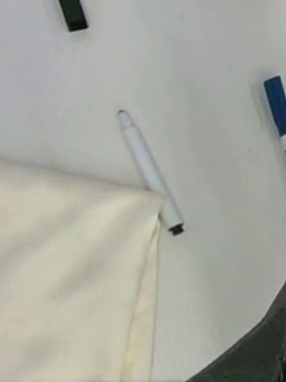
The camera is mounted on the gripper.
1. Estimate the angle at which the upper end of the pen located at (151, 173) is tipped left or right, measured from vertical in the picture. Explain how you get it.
Ends: upper (120, 111); lower (182, 232)
Result: 27 degrees left
